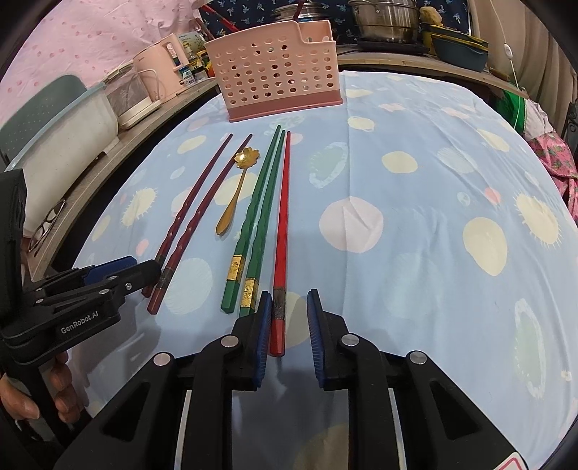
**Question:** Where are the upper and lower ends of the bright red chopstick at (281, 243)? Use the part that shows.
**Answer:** (288, 131) and (276, 356)

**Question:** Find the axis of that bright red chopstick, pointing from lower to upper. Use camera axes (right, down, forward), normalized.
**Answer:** x=0.03, y=-0.78, z=0.62

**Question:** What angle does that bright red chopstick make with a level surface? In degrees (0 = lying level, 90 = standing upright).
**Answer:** 1°

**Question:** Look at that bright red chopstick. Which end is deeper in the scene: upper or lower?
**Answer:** upper

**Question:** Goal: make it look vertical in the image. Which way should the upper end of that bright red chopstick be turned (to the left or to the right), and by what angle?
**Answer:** turn it 3° left

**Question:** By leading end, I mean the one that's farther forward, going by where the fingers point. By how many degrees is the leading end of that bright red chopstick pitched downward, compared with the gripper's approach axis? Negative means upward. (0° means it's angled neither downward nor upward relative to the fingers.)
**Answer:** -39

